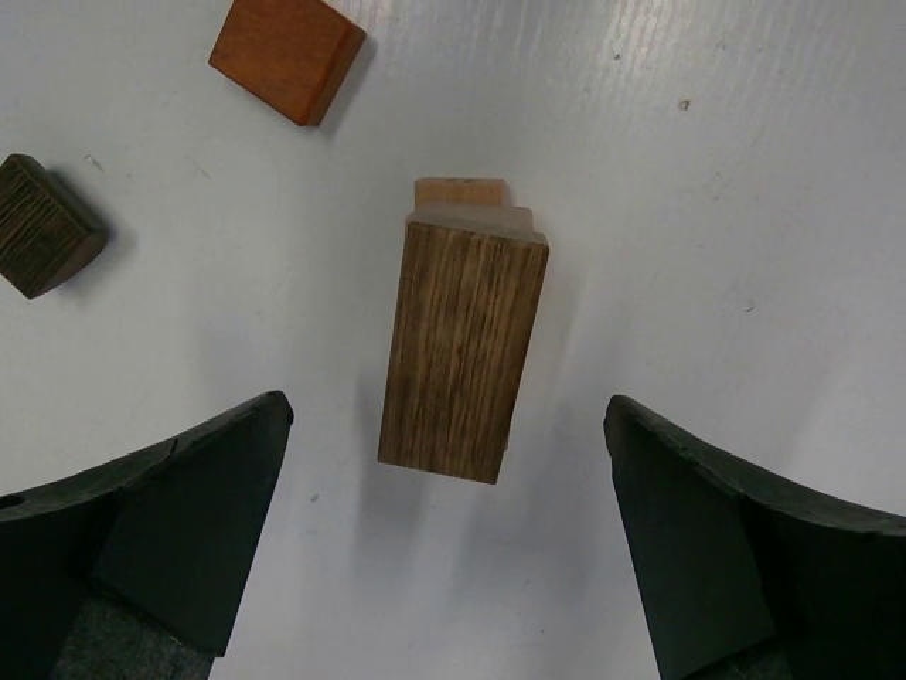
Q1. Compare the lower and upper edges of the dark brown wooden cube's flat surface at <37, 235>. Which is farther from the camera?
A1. Lower.

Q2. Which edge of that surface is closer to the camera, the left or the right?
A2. Right.

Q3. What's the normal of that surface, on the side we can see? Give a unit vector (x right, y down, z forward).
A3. (-0.10, 0.40, -0.91)

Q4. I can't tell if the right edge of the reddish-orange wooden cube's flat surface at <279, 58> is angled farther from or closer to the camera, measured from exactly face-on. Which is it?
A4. Closer.

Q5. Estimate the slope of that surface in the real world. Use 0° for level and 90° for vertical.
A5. 1°.

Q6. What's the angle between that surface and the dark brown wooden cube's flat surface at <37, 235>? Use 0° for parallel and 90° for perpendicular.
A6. 2°.

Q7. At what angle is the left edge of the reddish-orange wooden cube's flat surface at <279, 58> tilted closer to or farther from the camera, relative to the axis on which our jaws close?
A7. 4° farther.

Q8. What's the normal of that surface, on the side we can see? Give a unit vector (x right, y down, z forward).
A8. (-0.10, 0.37, -0.92)

